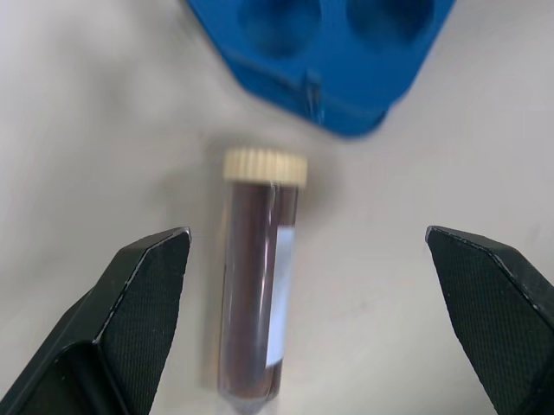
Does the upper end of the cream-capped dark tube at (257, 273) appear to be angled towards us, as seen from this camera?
yes
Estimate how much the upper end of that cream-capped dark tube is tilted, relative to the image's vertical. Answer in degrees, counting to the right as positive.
4
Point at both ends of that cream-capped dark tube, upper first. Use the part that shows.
(266, 149) and (246, 414)
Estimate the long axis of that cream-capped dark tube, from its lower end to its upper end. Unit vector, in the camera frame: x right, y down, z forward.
[0.08, -0.99, -0.08]
